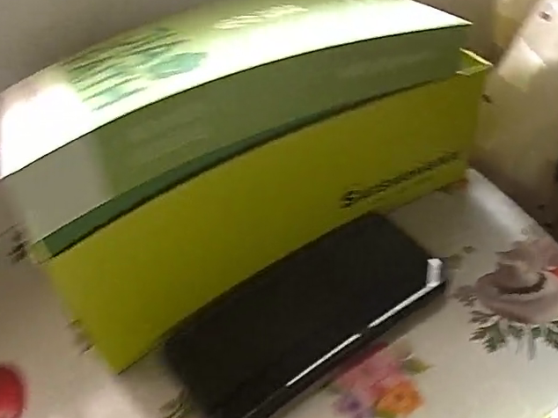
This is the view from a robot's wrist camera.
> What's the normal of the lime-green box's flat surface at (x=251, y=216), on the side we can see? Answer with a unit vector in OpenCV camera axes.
x=0.50, y=0.54, z=-0.68
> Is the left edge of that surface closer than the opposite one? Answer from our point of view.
Yep.
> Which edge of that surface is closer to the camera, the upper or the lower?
Upper.
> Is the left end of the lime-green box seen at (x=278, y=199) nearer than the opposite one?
Yep.
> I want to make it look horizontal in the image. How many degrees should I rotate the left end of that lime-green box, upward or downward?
Turn it up by 27°.
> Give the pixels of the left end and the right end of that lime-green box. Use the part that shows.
(x=72, y=327) and (x=504, y=107)
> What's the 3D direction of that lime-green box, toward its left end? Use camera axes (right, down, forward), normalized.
x=-0.86, y=0.42, z=-0.30
